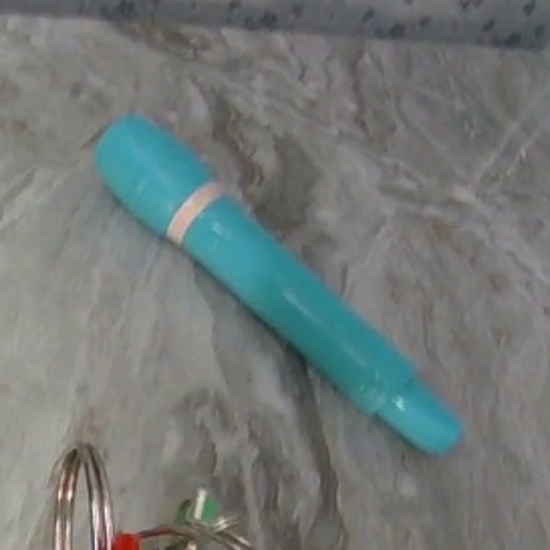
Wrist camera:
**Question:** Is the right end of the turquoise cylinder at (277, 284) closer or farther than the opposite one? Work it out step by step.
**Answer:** Ends: right (453, 446); left (107, 128)
Axis, left to right (right, down, forward): x=0.72, y=0.67, z=-0.17
Result: Closer

